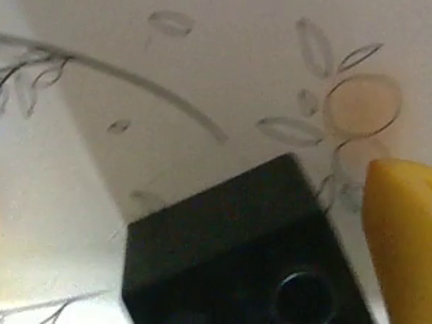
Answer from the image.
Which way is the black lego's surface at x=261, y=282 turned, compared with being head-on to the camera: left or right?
Right.

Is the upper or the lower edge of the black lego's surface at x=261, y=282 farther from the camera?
Lower.

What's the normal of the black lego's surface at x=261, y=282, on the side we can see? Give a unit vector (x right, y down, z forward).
[0.09, 0.35, -0.93]

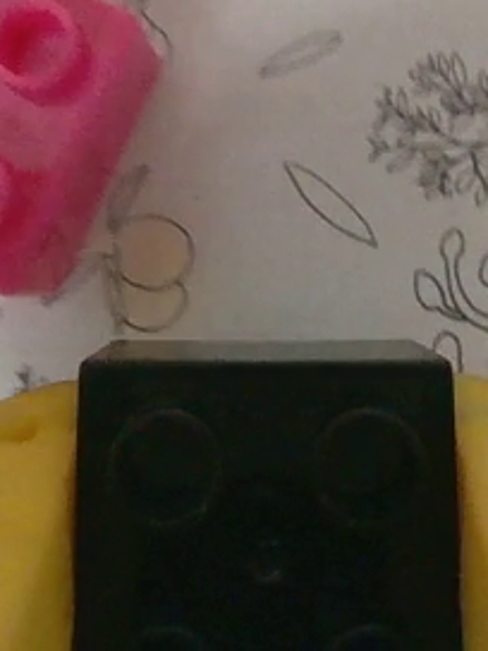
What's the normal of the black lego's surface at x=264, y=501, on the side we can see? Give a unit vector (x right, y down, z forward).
[-0.02, 0.07, -1.00]

